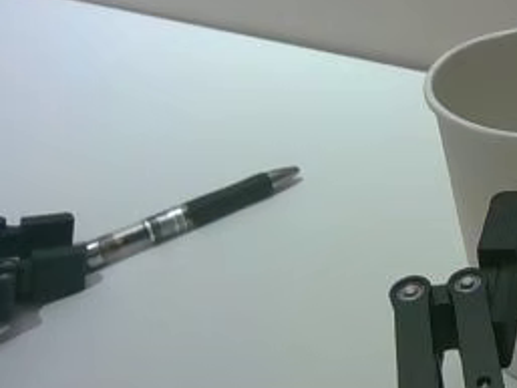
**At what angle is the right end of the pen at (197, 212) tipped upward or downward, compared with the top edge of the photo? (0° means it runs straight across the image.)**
up by 22 deg

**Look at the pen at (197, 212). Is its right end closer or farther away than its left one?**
farther away

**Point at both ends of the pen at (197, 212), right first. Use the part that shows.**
(299, 171) and (81, 258)

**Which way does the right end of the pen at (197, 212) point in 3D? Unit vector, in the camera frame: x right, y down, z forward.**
(0.87, -0.36, 0.35)

